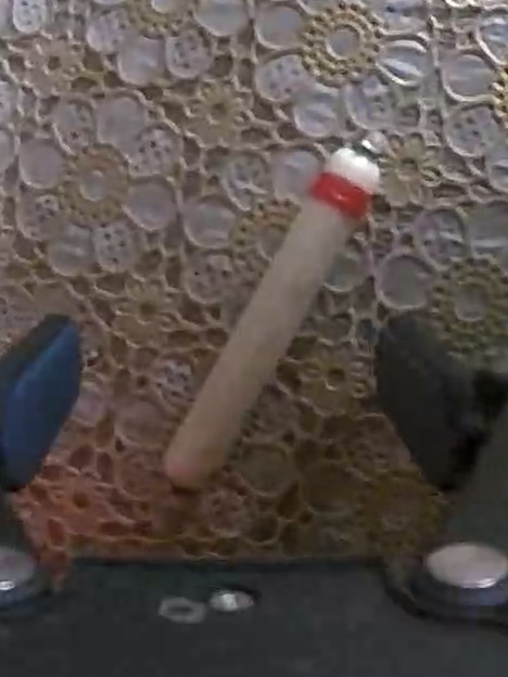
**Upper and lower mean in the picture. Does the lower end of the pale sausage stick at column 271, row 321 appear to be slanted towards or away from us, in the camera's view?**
away

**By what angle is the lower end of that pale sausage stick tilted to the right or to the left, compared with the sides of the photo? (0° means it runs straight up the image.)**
left by 29°

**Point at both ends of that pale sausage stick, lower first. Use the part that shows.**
column 175, row 486 and column 362, row 152

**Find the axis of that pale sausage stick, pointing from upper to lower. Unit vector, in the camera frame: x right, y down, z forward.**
(-0.48, 0.86, 0.19)

